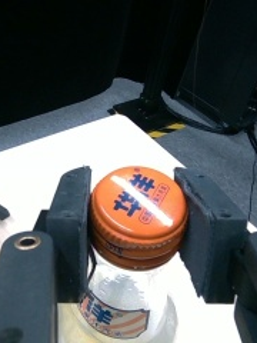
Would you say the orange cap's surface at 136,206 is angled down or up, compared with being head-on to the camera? Up
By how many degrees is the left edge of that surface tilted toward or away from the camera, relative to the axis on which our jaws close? 2 deg toward the camera
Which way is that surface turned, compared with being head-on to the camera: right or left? Right
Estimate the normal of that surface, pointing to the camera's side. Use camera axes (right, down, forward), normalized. x=0.09, y=-0.70, z=-0.71
